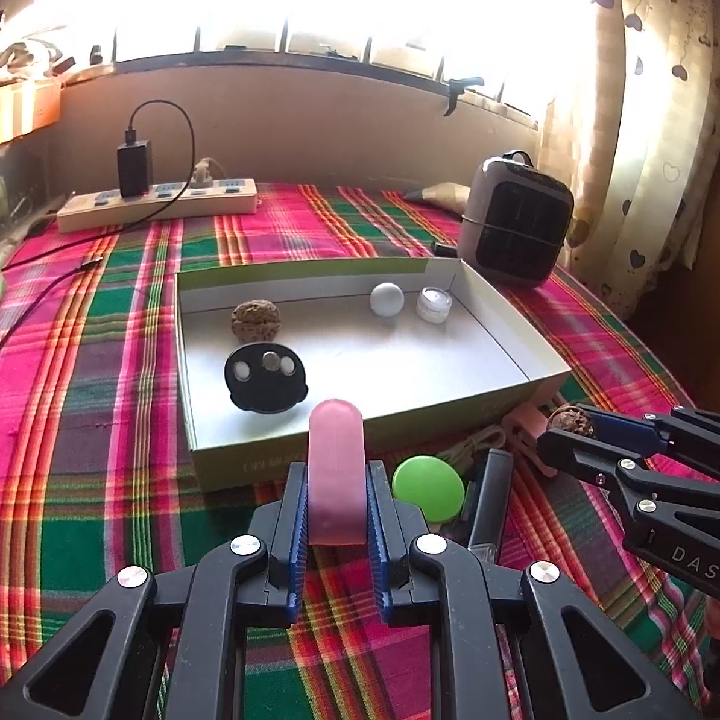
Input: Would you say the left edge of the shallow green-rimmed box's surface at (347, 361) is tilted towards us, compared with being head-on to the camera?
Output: yep
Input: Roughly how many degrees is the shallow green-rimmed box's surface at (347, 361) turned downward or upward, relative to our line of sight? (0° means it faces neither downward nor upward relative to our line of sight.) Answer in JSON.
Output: {"direction": "up", "degrees": 47}
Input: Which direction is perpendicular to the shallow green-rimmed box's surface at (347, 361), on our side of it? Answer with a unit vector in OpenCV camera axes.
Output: (0.20, -0.72, -0.66)
